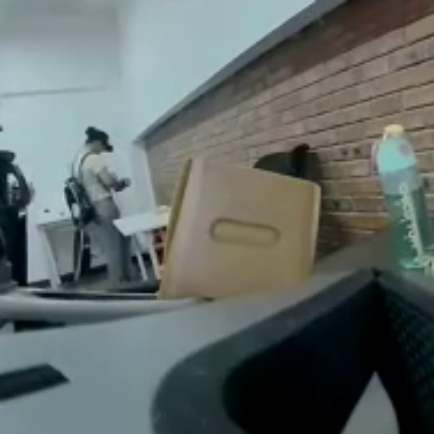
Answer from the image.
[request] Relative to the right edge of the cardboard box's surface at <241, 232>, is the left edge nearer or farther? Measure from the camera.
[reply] nearer
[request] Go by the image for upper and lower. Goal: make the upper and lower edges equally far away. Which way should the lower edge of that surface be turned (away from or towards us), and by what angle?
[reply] turn it 6 degrees towards us
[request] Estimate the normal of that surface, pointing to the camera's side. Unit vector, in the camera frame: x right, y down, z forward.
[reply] [0.09, 0.06, -0.99]
